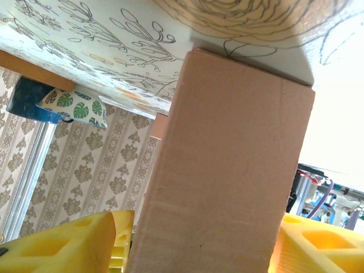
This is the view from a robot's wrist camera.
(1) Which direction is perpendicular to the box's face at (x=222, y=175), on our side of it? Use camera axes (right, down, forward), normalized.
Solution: [0.02, 0.10, -0.99]
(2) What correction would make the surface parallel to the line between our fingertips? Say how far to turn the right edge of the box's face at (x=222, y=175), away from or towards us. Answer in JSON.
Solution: {"turn": "towards", "degrees": 2}
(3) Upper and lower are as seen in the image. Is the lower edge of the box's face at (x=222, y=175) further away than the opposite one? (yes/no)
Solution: yes
